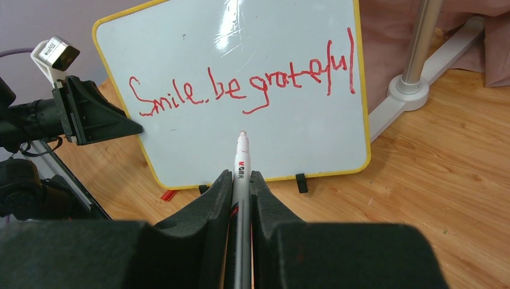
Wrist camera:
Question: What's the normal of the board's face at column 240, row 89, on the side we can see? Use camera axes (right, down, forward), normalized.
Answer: [-0.22, 0.41, -0.89]

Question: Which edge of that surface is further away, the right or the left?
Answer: Left

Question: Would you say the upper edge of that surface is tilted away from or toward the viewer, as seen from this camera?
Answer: Toward

